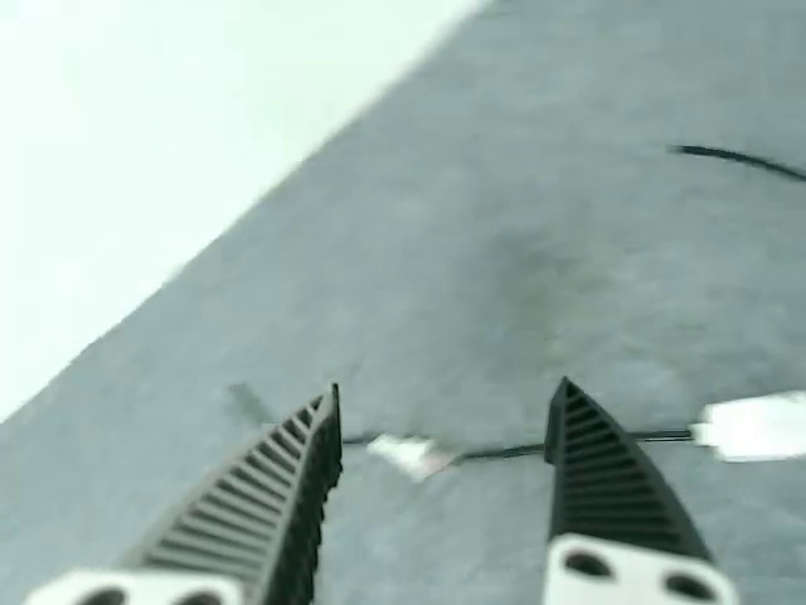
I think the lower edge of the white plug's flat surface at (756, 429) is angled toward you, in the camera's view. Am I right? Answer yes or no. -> yes
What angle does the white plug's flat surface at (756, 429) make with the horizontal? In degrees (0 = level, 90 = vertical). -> 2 degrees
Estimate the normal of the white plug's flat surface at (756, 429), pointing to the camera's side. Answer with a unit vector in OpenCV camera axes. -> (-0.23, -0.37, -0.90)
